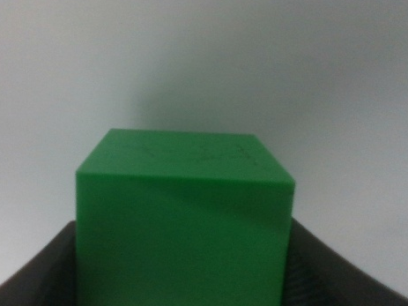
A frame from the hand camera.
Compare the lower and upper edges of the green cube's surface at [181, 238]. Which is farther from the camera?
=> Lower
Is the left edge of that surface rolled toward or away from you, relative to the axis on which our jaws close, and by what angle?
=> 1° toward
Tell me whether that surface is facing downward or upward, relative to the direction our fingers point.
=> Up
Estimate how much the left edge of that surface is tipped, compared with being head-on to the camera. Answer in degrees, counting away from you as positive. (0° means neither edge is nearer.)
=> -4
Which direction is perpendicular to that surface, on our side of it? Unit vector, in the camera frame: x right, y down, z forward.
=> [0.12, 0.17, -0.98]
